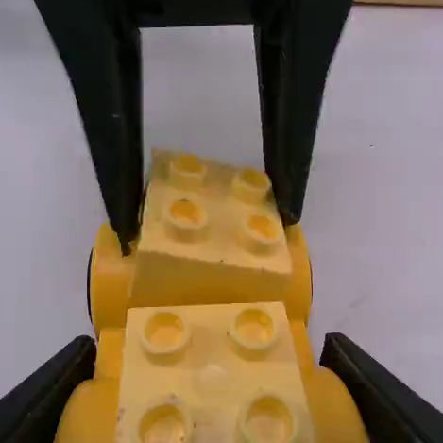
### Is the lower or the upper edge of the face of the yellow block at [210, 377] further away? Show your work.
Normal (right, down, forward): (0.09, -0.76, -0.64)
Result: Upper

